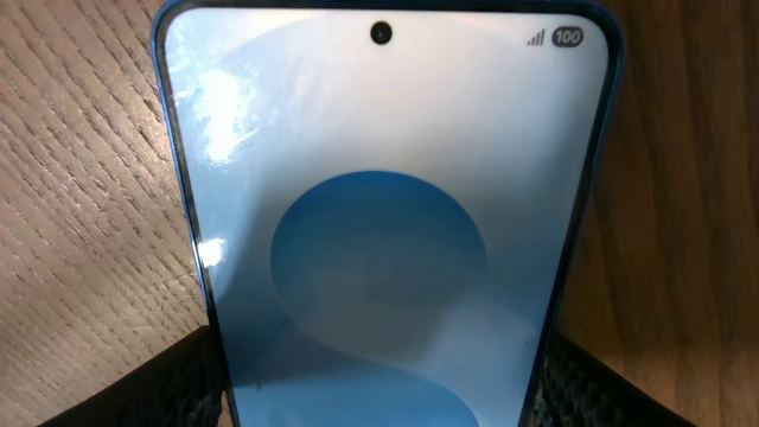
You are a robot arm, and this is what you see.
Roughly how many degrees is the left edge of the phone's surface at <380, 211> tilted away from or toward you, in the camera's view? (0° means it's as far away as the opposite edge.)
2 deg away from me
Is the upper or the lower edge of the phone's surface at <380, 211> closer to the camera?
the upper edge
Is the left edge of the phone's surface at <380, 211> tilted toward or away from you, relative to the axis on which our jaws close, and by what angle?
1 deg away from me
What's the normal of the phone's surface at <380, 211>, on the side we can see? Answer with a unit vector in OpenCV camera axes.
x=-0.03, y=0.38, z=-0.92
